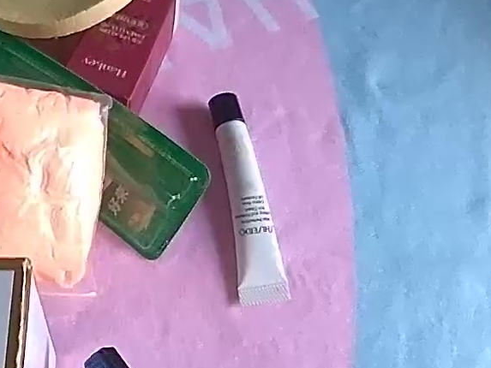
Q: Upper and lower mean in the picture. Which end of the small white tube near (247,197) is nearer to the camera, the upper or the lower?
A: the lower end
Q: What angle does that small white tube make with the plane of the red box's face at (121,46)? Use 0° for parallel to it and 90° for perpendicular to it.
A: 8°
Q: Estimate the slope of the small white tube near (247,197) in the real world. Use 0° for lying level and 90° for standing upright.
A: 7°
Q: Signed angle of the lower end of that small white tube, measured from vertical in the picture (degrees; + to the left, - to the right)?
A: -12
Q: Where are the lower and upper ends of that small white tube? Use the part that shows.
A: (264,304) and (221,93)
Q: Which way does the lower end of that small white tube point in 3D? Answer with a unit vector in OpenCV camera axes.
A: [0.22, 0.94, -0.25]
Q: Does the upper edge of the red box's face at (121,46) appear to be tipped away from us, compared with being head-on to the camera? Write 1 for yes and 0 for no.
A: 1
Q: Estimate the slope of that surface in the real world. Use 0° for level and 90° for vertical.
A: 3°
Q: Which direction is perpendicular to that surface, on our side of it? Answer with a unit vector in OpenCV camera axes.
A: [0.24, -0.42, -0.87]
